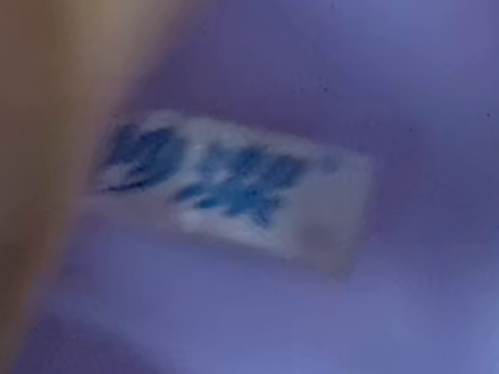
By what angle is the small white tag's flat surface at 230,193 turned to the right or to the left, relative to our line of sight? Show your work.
Normal (right, down, forward): (0.38, 0.27, -0.88)
Result: right by 23 deg
